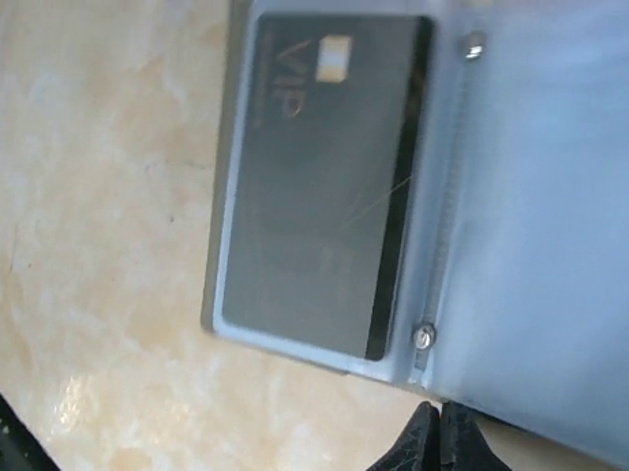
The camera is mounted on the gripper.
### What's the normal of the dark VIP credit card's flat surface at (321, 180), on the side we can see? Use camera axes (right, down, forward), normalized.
x=-0.58, y=-0.09, z=-0.81

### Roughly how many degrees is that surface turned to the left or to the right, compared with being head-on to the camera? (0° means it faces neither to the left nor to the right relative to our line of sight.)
to the left by 35°

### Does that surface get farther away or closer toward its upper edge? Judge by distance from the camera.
farther away

